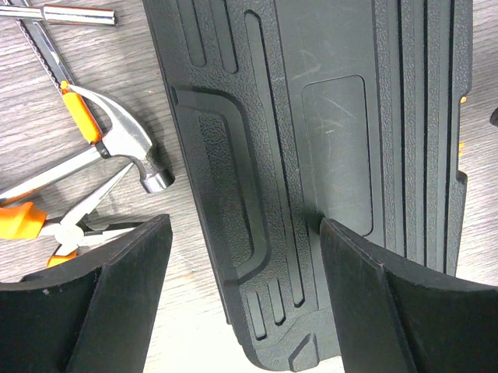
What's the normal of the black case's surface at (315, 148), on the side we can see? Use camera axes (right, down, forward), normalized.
x=0.16, y=0.29, z=-0.94

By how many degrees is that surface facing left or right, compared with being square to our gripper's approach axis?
11 degrees right.

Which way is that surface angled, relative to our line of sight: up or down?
Down.

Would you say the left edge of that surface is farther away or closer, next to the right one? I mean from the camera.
Closer.

